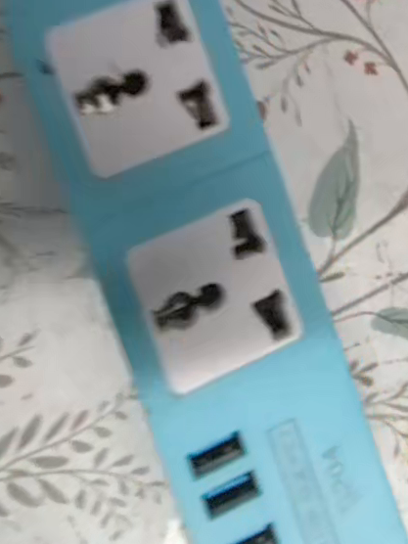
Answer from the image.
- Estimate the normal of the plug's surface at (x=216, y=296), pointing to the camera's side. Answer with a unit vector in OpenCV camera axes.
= [0.16, 0.10, -0.98]
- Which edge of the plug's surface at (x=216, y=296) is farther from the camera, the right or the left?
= the right edge
